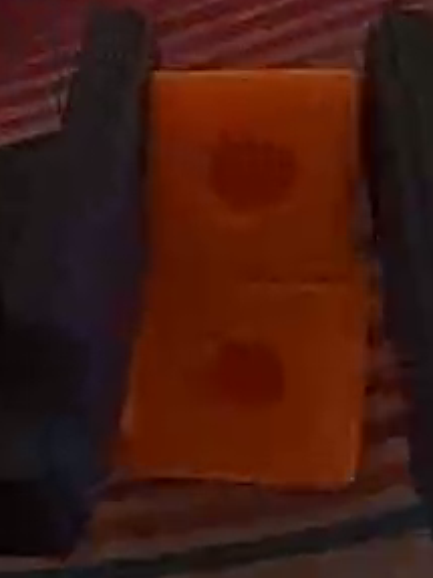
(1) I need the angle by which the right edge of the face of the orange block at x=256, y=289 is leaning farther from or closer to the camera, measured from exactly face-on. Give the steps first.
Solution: Normal (right, down, forward): [-0.14, 0.14, -0.98]
Result: Closer to the camera by 6 degrees.
